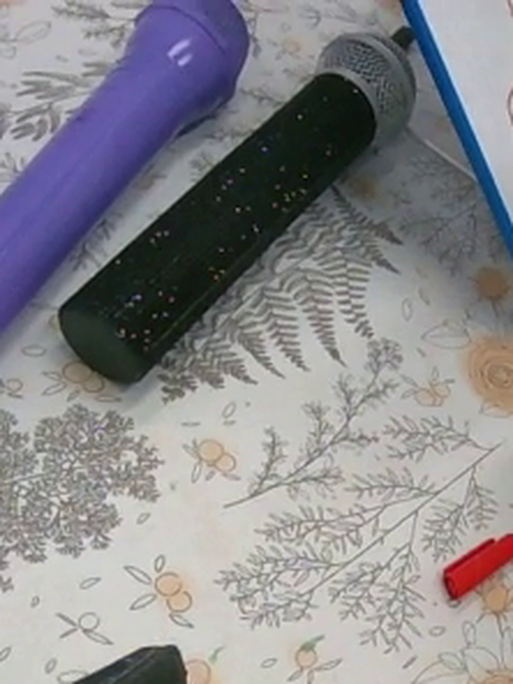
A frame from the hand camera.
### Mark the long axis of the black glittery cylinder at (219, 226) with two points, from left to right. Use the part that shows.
(78, 356) and (364, 96)

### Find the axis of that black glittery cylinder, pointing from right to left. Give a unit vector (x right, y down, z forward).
[-0.56, 0.60, -0.57]

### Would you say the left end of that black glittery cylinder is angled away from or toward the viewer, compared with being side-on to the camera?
toward the viewer

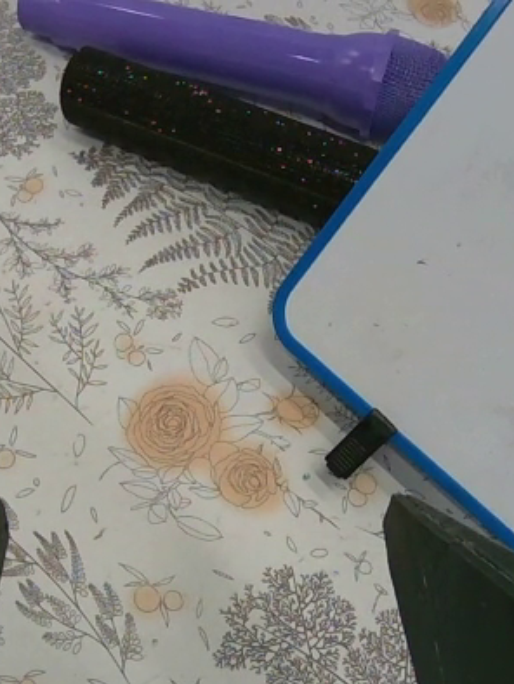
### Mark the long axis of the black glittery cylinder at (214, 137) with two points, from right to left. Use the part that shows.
(360, 191) and (62, 82)

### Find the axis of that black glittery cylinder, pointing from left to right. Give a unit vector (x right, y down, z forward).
[0.91, 0.39, -0.16]

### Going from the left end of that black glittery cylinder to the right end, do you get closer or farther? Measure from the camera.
closer

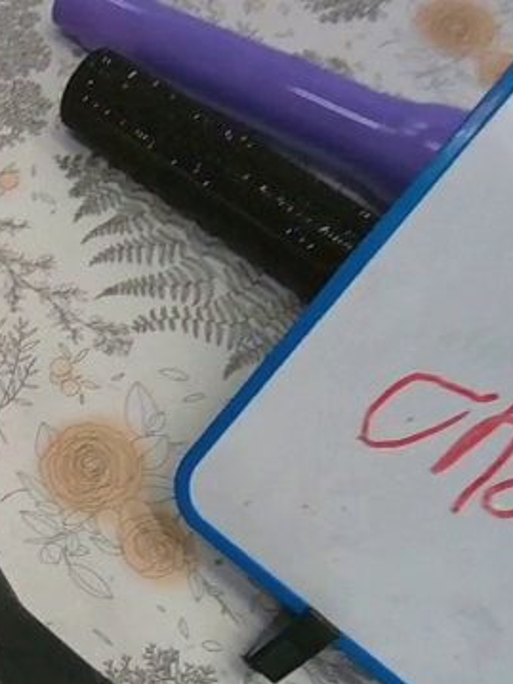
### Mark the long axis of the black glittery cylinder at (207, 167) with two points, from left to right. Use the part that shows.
(74, 73) and (342, 264)

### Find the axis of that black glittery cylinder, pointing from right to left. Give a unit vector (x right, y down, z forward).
[-0.76, -0.64, 0.09]

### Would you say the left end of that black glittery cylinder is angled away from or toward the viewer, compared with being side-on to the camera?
away from the viewer

